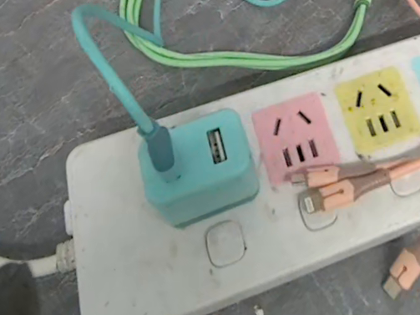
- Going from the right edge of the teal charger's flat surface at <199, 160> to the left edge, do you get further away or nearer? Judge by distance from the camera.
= further away
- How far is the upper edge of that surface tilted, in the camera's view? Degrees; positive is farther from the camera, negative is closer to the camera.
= 14
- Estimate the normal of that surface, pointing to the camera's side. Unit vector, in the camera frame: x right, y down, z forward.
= [-0.12, -0.25, -0.96]
